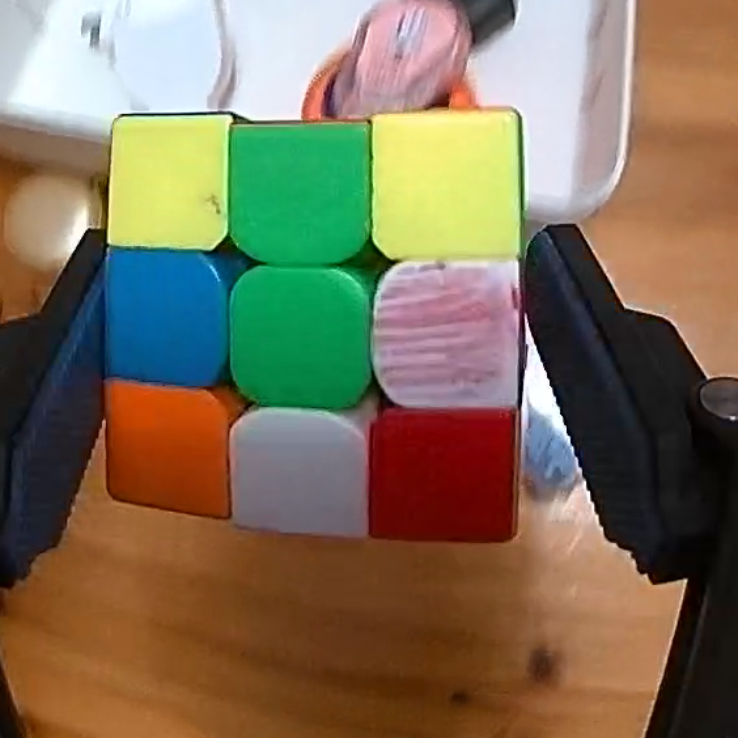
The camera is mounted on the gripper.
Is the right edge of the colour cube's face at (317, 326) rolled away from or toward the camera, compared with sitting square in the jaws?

toward

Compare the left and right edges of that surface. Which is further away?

left

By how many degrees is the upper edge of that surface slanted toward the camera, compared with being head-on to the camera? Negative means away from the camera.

3

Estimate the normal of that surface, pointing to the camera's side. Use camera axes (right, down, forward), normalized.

[-0.13, 0.11, -0.98]

